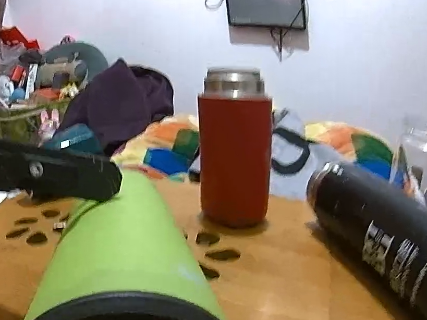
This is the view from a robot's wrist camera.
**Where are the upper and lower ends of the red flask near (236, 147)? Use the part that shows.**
(232, 68) and (235, 227)

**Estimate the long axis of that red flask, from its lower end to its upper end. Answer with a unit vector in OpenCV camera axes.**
x=-0.01, y=-0.97, z=-0.23

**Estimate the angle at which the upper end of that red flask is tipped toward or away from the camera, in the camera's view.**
toward the camera by 12 degrees

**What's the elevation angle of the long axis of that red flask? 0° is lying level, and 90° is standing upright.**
89 degrees

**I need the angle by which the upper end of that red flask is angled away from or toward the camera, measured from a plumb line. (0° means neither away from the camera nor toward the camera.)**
0 degrees

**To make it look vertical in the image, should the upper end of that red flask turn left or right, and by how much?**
turn it right by 1 degree

